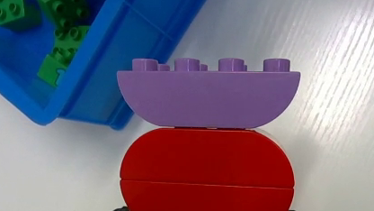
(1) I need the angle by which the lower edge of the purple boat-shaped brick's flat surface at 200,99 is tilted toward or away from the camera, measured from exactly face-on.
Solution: away from the camera by 3°
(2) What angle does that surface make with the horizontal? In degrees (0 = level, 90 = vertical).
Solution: 17°
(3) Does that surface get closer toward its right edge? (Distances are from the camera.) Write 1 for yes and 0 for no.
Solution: 1
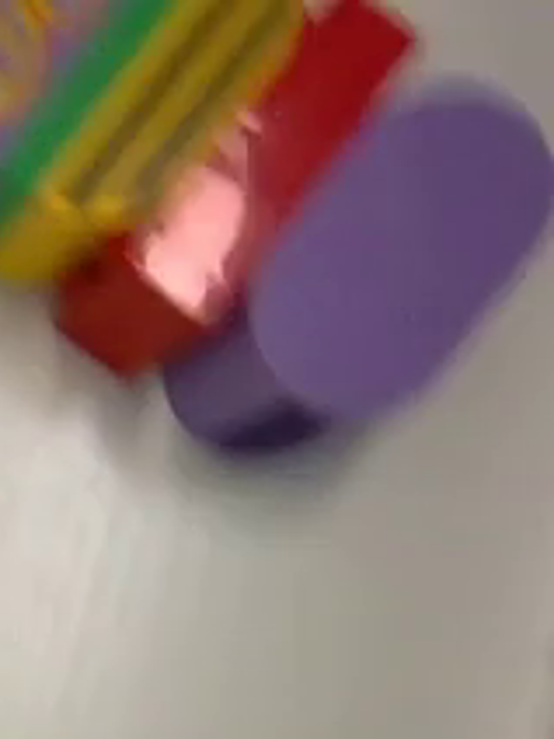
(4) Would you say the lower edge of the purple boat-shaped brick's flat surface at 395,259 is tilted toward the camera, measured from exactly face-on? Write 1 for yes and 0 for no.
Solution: 1
